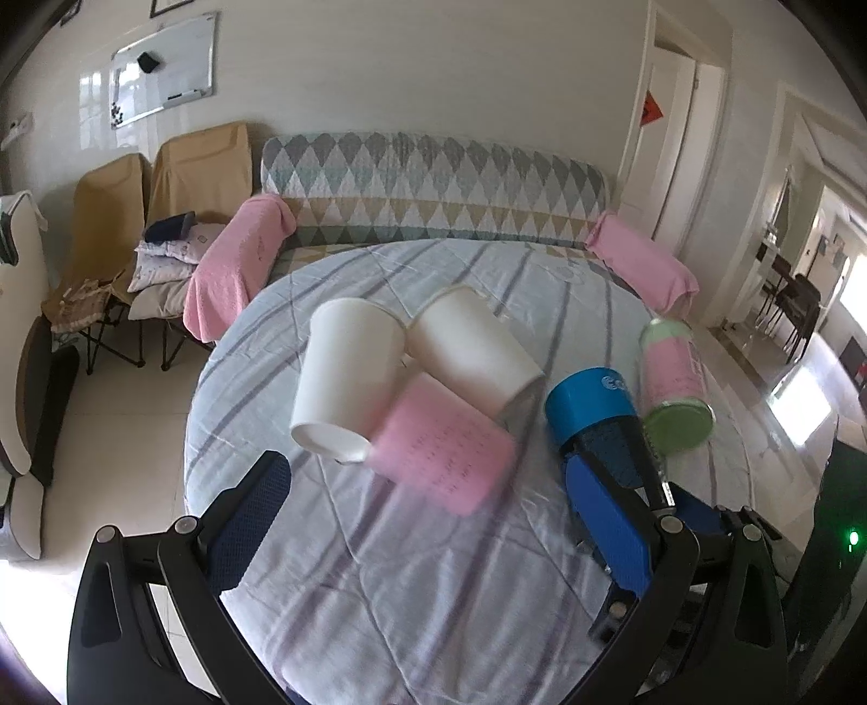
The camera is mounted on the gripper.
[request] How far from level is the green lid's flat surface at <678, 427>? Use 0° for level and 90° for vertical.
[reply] 90 degrees.
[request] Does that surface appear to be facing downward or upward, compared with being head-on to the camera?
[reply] Down.
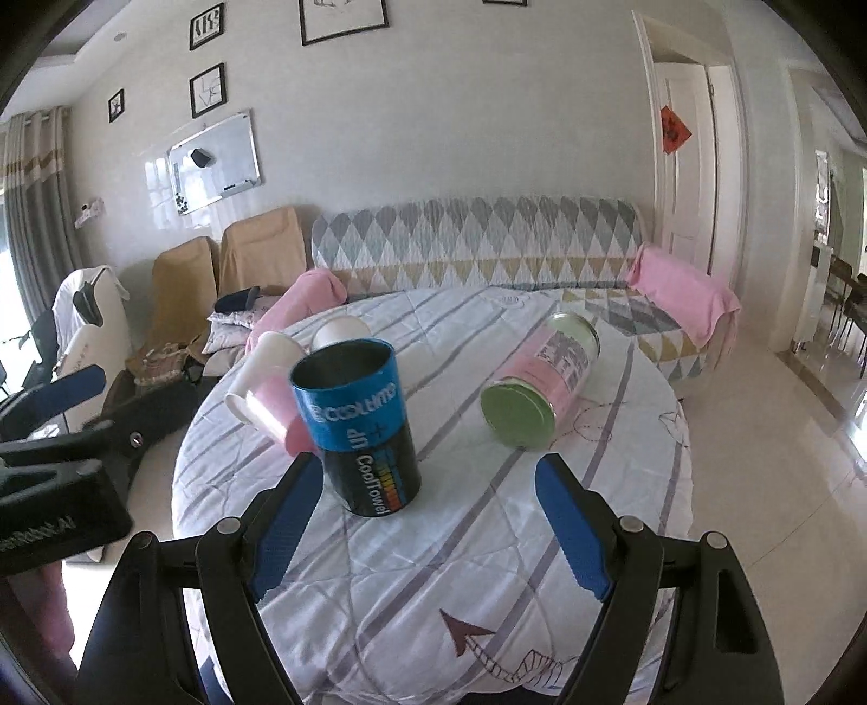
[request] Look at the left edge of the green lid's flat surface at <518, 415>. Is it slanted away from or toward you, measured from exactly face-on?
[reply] Away.
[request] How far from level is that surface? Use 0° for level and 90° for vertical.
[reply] 89 degrees.
